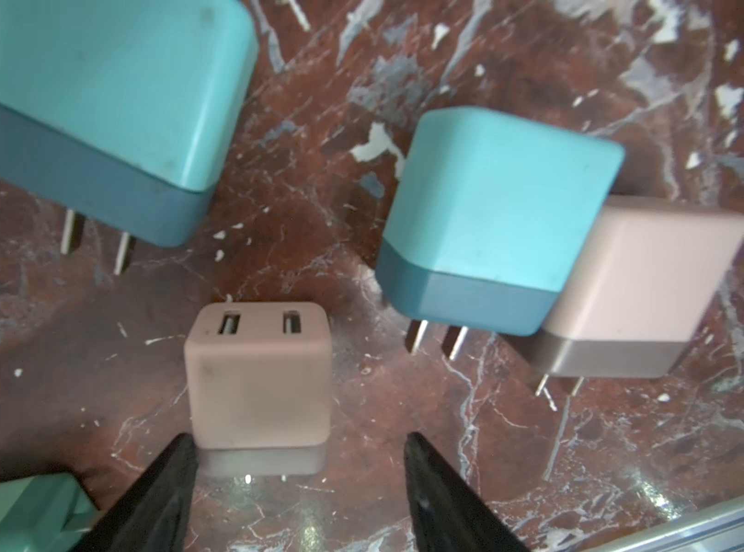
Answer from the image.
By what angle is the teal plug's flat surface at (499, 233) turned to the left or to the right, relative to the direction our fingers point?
To the right by 1°

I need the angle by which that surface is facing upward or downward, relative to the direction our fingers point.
Upward by 5°

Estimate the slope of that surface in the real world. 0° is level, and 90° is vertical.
3°

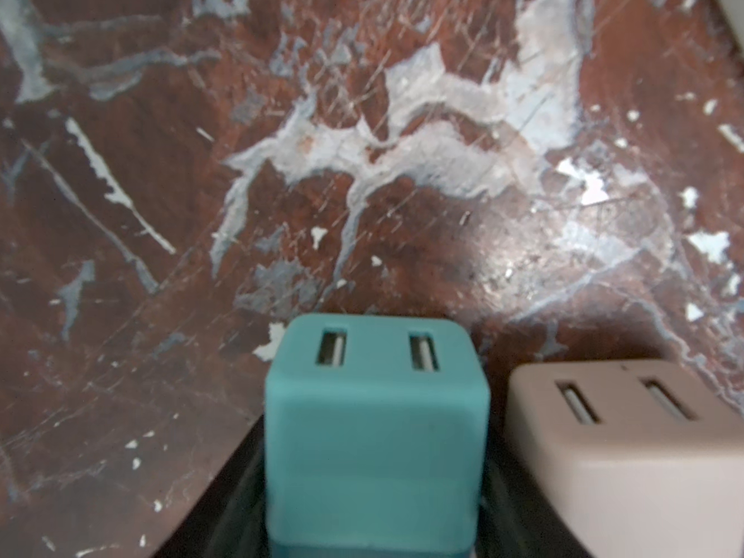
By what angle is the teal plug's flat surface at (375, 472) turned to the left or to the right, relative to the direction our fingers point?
To the left by 1°

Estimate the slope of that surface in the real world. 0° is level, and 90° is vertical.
8°

